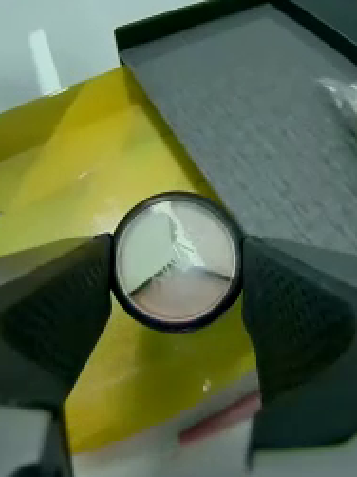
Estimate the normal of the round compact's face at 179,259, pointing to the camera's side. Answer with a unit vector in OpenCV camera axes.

x=0.02, y=-0.10, z=-1.00

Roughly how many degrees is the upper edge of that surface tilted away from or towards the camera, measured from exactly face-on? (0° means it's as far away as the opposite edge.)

2° away from the camera.

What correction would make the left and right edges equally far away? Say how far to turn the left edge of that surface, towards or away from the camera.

Turn it 1° away from the camera.

